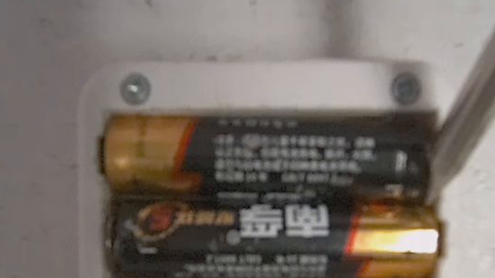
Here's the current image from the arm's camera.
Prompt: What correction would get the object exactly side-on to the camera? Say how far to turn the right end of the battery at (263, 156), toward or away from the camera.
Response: turn it 7° toward the camera

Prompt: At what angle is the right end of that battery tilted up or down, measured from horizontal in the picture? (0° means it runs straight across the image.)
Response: 0°

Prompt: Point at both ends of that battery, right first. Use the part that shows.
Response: (431, 157) and (100, 156)

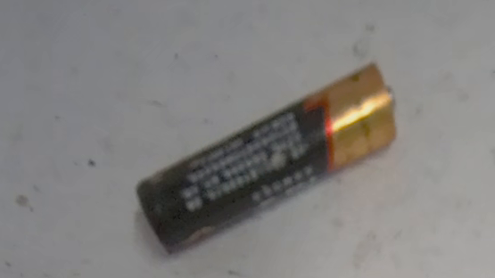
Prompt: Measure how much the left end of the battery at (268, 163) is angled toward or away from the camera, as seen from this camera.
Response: 1° away

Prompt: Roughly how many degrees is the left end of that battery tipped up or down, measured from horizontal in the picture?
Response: 28° down

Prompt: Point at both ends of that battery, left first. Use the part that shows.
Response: (149, 226) and (392, 98)

